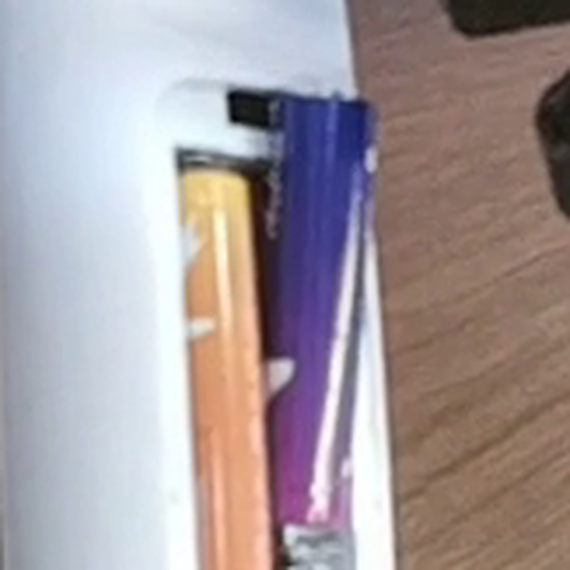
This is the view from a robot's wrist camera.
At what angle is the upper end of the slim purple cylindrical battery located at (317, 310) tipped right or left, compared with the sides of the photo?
3° right
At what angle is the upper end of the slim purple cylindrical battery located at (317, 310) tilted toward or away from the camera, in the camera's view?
3° away from the camera
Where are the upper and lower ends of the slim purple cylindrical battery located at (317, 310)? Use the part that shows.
(323, 96) and (304, 524)
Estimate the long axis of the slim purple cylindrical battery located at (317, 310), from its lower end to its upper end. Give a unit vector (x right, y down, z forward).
x=0.04, y=-1.00, z=0.08
